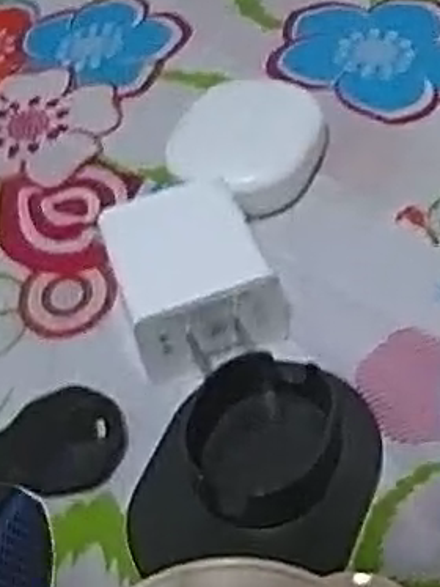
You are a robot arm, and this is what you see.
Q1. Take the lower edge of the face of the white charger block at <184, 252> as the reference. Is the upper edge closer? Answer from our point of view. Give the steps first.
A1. Normal (right, down, forward): (-0.16, -0.67, -0.72)
Result: No.

